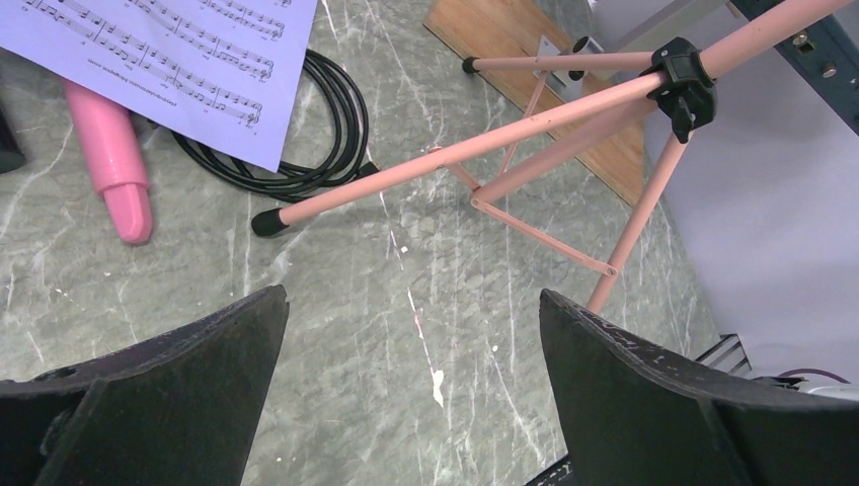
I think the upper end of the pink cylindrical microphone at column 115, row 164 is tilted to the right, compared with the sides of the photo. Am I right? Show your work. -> Ends: upper column 88, row 78; lower column 139, row 243
Result: No
